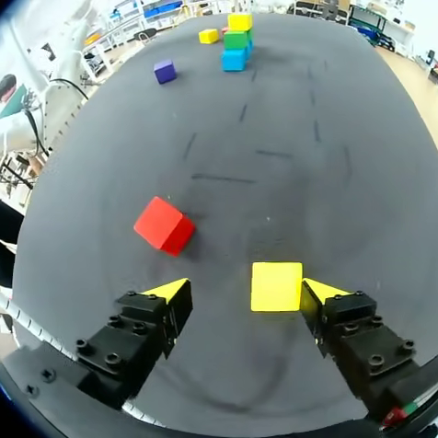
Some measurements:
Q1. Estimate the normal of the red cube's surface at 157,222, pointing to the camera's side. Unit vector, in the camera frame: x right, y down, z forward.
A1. (-0.17, -0.25, -0.95)

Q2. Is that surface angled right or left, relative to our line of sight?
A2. Left

